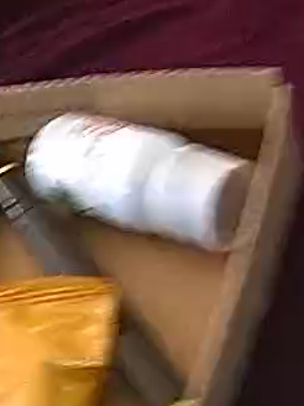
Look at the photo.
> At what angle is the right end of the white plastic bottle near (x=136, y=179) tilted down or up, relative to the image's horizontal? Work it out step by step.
Ends: right (x=243, y=213); left (x=27, y=148)
Result: down by 17°
